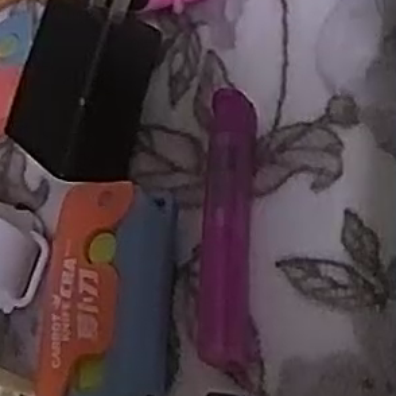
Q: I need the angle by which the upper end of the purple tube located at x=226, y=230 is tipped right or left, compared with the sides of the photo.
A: Right by 3°.
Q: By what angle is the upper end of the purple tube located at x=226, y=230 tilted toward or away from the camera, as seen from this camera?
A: Away from the camera by 19°.
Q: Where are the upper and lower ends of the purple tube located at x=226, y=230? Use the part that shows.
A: x=236, y=88 and x=223, y=372
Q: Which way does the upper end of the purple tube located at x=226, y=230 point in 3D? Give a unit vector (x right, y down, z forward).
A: (0.07, -0.93, 0.35)
